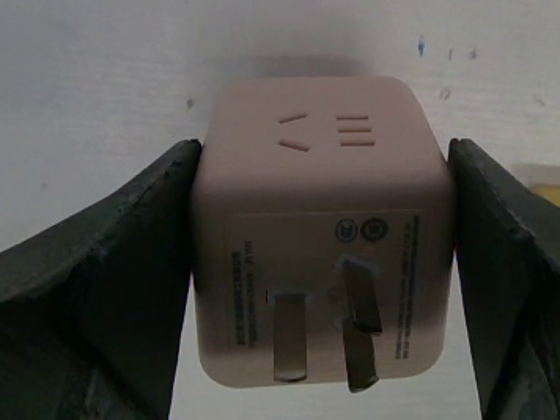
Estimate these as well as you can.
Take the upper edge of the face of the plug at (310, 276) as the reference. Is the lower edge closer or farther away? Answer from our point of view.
farther away
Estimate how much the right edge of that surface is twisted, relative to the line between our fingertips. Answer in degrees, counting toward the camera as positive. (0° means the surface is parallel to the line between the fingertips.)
-5
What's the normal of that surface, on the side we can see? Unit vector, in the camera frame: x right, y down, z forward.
[-0.02, 0.53, -0.85]
